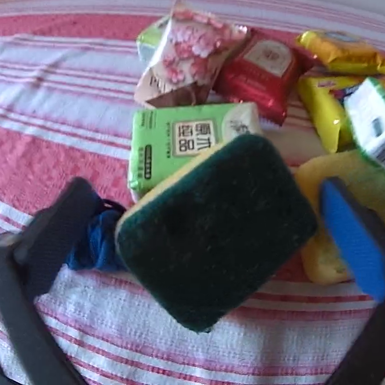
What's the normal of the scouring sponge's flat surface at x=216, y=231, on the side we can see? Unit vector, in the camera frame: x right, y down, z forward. x=0.19, y=0.09, z=-0.98
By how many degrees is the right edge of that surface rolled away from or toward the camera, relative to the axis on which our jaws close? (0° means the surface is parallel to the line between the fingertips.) 13° away.
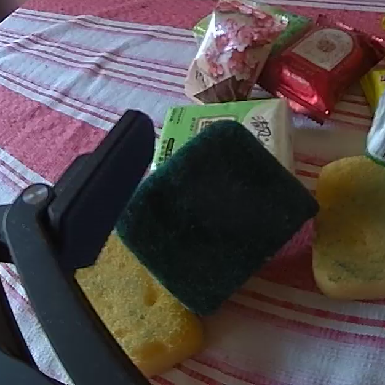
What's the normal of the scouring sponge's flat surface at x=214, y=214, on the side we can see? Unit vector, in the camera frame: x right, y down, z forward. x=-0.14, y=0.04, z=-0.99
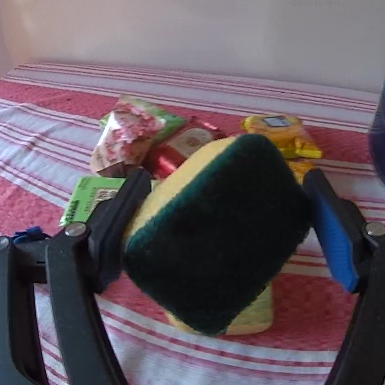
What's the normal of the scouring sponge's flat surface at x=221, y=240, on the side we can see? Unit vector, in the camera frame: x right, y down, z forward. x=0.31, y=0.06, z=-0.95
